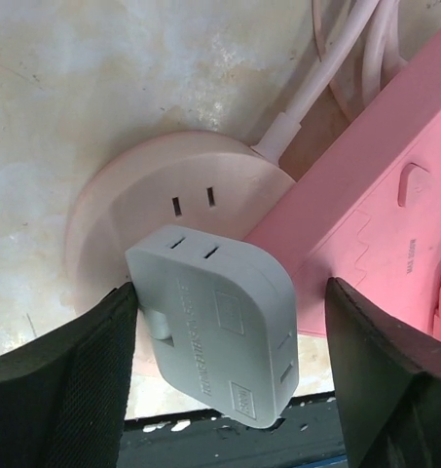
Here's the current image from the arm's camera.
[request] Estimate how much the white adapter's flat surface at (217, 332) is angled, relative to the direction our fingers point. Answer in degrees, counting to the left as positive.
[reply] 33
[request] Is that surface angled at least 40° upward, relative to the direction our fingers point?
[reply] No
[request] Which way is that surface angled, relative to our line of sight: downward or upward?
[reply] Downward
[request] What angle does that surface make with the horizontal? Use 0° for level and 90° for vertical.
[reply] 54°
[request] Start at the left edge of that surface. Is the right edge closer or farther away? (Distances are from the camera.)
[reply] Closer
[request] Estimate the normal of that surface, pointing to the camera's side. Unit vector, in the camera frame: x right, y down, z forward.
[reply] x=-0.54, y=0.39, z=-0.75
